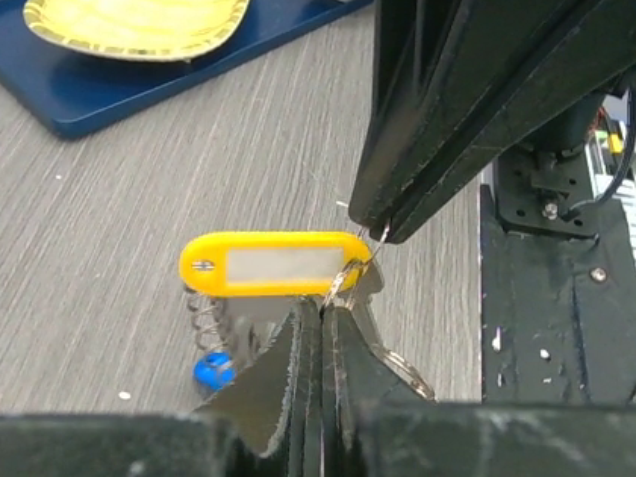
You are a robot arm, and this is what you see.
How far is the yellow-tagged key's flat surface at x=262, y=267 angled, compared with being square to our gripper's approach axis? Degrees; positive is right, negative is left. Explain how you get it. Normal (right, down, forward): [0.08, 0.67, -0.74]
Fingers: [0.01, -0.76, 0.65]
Result: 5
